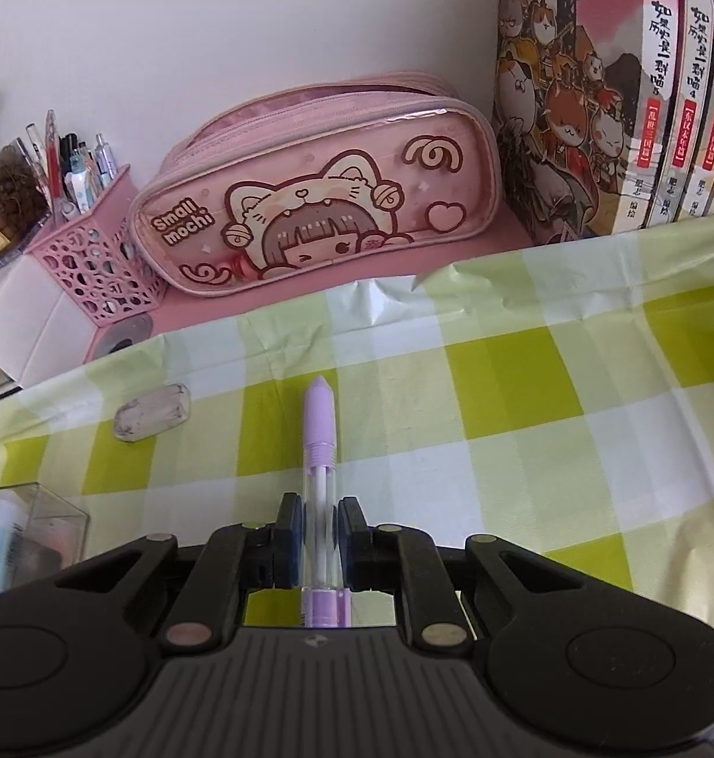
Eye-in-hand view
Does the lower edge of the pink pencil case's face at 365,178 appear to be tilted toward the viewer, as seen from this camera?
No
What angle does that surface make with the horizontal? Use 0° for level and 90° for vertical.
87°
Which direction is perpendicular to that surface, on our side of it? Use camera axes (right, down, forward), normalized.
(0.13, 0.74, -0.66)
